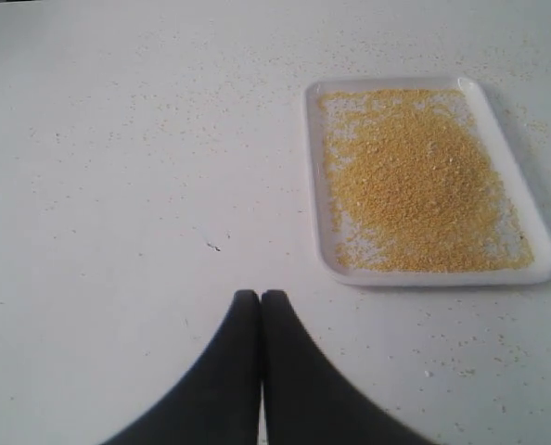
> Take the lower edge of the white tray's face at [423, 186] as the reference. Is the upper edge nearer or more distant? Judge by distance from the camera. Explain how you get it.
Normal (right, down, forward): (-0.01, -0.58, -0.81)
Result: more distant
